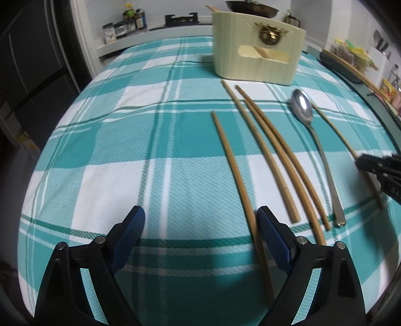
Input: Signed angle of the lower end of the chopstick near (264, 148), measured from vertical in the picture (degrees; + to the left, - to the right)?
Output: -28
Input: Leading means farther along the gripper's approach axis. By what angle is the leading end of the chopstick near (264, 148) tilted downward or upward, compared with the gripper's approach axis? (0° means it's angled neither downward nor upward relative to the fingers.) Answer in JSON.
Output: {"direction": "up", "degrees": 41}
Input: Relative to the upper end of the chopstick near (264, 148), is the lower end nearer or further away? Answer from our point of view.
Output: nearer
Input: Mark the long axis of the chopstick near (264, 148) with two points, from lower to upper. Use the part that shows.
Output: (296, 222) and (221, 79)
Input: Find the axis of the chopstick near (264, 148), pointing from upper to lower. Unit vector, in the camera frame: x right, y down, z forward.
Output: [0.19, 0.81, -0.55]
